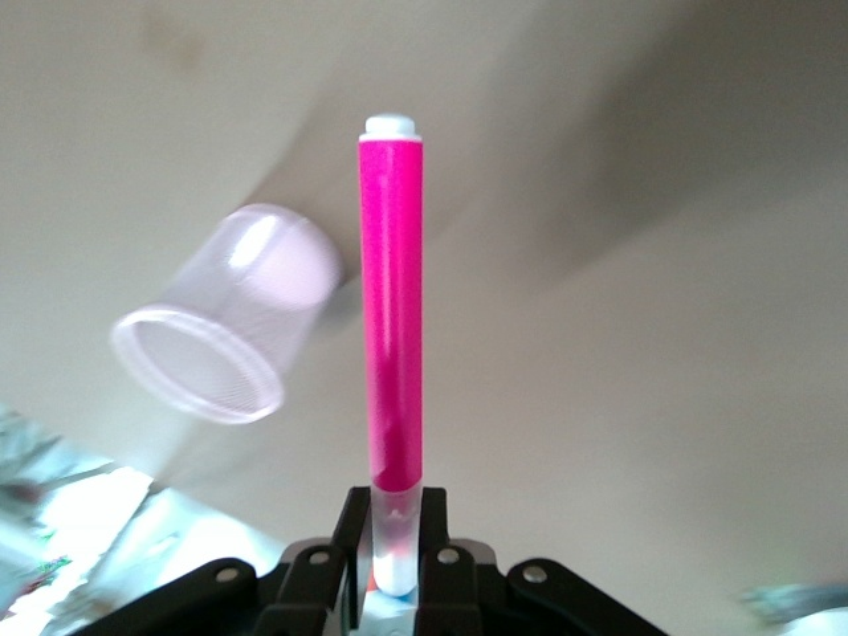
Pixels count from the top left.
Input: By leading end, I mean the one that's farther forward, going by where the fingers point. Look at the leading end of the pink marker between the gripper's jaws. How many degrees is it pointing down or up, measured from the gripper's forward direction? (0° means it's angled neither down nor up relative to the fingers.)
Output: down by 70°
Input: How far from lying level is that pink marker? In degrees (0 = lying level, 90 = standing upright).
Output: 21°
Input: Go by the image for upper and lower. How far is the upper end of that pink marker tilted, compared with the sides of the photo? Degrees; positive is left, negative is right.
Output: 1
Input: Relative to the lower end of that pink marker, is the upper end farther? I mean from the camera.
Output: no
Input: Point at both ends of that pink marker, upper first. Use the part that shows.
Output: (x=390, y=114) and (x=397, y=595)
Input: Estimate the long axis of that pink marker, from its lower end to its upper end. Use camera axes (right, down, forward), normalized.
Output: [0.01, -0.91, -0.41]
